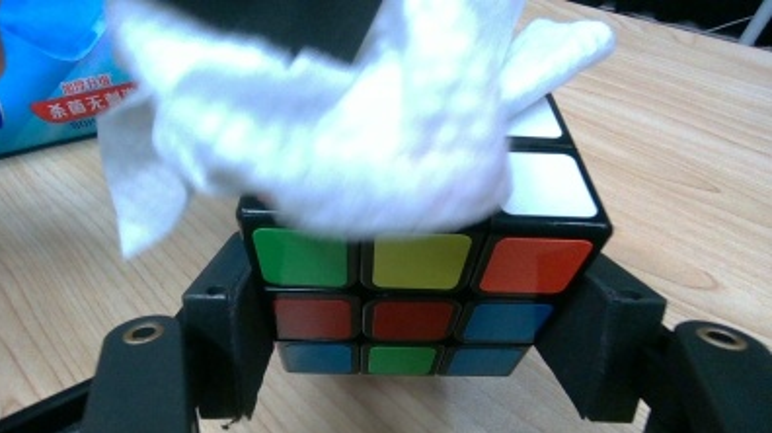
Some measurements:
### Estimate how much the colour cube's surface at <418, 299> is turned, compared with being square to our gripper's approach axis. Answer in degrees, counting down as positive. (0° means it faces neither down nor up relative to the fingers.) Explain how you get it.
Normal (right, down, forward): x=0.02, y=0.69, z=-0.73
Fingers: x=-0.07, y=-0.27, z=0.96
Result: 28

